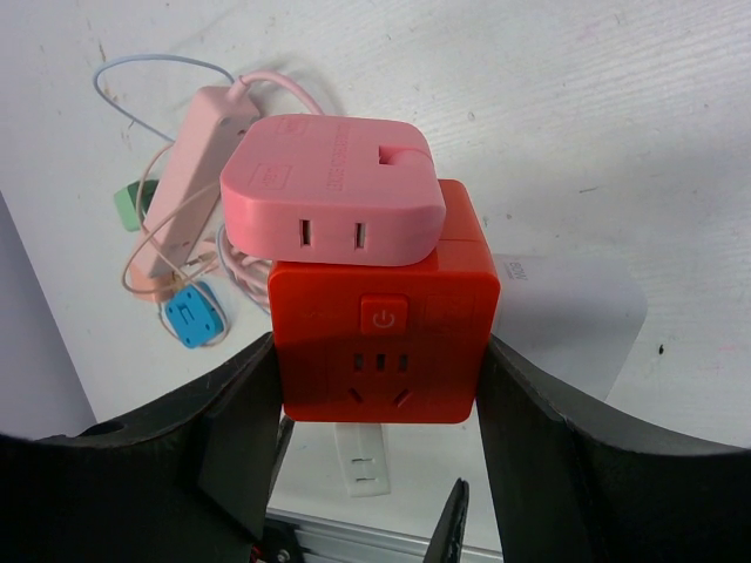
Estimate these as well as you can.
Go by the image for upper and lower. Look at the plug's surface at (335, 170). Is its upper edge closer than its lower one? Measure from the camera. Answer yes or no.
no
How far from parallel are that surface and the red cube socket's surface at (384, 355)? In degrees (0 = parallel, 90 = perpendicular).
85°
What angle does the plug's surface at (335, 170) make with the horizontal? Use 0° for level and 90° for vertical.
75°
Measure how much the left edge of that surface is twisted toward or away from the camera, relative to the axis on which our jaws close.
5° toward
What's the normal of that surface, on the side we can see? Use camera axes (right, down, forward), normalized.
x=0.07, y=-0.77, z=-0.63
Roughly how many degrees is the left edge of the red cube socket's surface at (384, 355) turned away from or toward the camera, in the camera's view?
1° toward
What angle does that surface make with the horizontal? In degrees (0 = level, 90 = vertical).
33°
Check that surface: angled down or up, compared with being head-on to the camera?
down
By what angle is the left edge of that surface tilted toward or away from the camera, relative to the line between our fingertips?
1° toward
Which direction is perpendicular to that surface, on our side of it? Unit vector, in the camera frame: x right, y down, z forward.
x=0.00, y=0.56, z=-0.83
